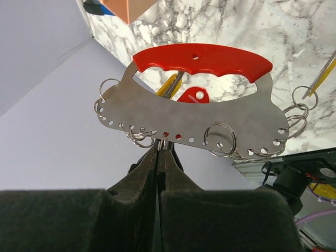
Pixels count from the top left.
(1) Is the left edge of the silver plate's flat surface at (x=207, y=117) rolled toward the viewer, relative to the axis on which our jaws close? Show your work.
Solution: Normal (right, down, forward): x=-0.25, y=-0.24, z=-0.94
Line between the fingertips: x=1.00, y=-0.01, z=0.01
Result: no
